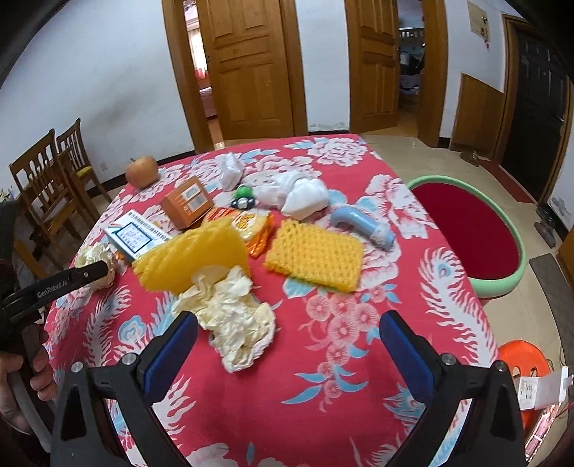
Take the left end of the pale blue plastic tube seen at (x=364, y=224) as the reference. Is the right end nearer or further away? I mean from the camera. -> Nearer
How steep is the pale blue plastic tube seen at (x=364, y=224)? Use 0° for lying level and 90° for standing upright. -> 3 deg
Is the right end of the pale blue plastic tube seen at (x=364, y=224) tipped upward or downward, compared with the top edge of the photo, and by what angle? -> Down by 30 deg
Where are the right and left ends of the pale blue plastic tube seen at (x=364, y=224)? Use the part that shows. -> (x=393, y=242) and (x=334, y=207)
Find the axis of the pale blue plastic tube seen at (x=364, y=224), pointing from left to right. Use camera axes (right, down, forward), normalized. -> (0.70, 0.48, -0.53)
